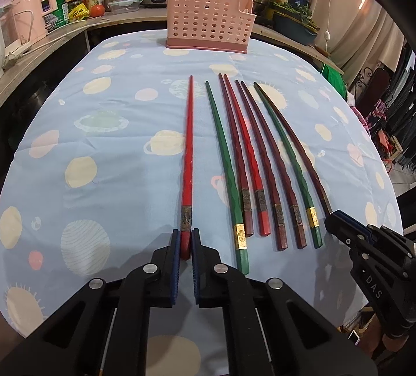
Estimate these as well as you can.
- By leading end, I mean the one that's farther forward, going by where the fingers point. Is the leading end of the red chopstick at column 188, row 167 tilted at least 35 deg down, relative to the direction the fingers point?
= no
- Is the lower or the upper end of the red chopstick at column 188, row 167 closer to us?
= the lower end
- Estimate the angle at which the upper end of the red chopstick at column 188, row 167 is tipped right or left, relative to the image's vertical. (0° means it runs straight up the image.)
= 2 deg right
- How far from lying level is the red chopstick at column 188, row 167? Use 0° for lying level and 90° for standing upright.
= 0 deg
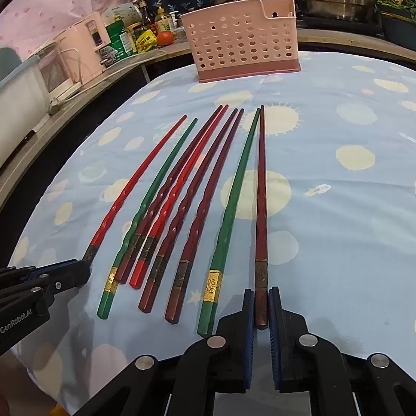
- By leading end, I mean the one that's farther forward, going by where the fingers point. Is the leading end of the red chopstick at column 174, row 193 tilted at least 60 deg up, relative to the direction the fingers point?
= no
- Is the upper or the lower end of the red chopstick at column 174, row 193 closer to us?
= the lower end
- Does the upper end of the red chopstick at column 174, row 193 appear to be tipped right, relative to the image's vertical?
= yes
